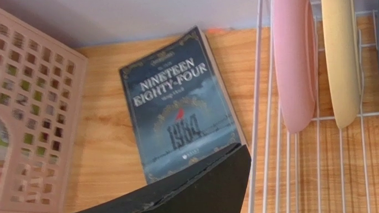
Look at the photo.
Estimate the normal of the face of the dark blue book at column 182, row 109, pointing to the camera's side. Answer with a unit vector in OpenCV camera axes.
(-0.53, -0.31, -0.79)
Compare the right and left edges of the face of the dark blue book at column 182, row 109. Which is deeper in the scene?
The left edge.
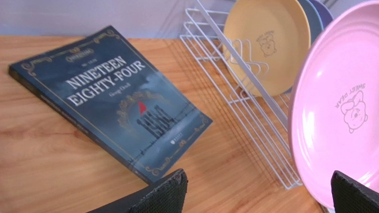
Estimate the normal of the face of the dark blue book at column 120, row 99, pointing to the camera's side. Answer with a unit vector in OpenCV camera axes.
(0.38, -0.54, -0.75)
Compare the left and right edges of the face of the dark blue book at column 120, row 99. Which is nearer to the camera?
The left edge.
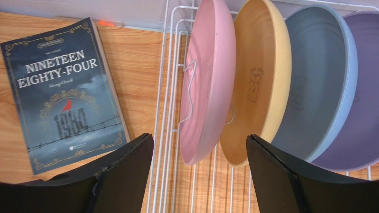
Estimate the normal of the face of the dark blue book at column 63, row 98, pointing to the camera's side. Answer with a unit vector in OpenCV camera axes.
(0.00, -0.10, -0.99)
